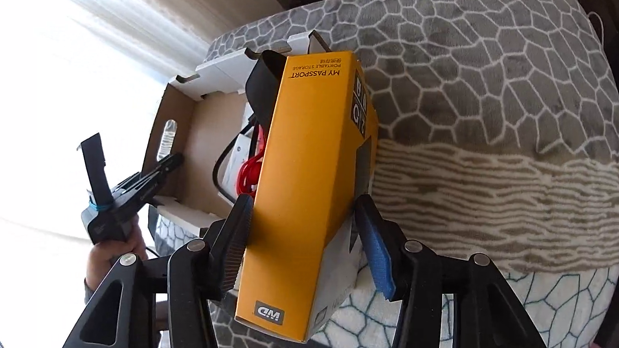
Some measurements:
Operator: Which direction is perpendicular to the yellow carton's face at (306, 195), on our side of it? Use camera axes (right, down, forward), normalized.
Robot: [-0.35, -0.21, -0.91]
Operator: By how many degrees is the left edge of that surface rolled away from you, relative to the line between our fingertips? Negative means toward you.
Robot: 22
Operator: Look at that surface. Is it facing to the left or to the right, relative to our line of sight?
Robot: left
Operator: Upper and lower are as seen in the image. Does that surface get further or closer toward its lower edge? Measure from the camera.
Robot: closer
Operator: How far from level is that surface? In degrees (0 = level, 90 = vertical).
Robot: 7°
